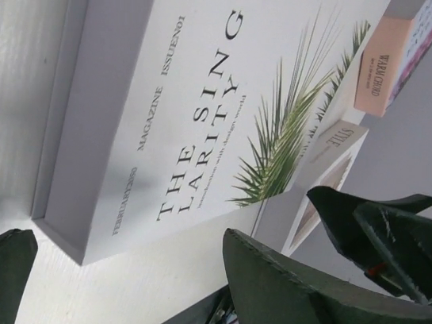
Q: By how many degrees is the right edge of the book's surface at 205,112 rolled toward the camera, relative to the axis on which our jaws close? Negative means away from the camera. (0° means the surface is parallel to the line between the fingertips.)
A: -43
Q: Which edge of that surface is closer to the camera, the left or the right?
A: Left
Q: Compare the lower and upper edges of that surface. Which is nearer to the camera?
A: Upper
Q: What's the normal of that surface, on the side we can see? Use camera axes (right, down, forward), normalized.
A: (0.81, 0.42, -0.42)
